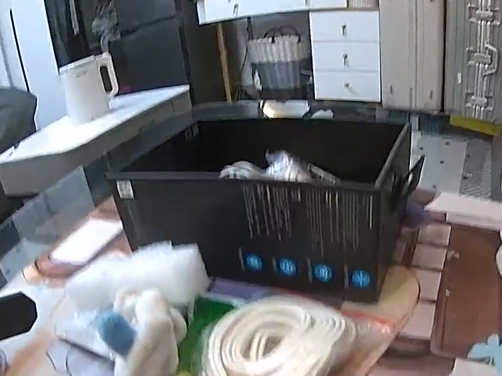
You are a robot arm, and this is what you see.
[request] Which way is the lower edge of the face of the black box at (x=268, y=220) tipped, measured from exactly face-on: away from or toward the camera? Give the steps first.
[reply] Normal (right, down, forward): x=-0.44, y=0.42, z=-0.79
Result: Away from the camera.
